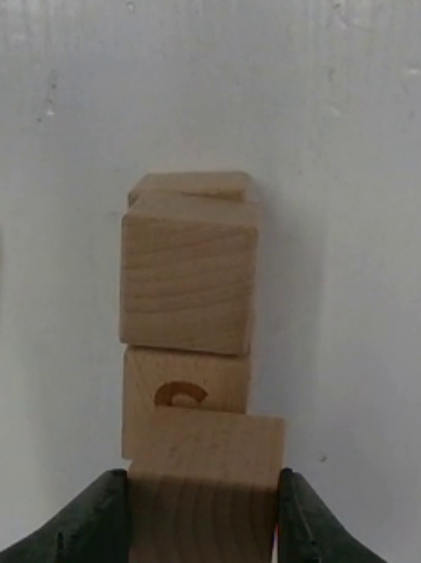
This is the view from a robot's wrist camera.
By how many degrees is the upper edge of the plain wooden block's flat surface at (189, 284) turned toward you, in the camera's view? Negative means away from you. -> 16
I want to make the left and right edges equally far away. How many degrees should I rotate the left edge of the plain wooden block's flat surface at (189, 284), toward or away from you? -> turn it 6 degrees toward me
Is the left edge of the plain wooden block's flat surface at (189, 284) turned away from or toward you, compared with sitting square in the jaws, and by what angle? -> 2 degrees away
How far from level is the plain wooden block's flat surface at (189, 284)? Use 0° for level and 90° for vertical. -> 2 degrees
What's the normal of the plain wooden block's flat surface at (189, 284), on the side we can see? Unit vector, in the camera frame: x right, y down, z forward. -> (-0.07, 0.27, -0.96)
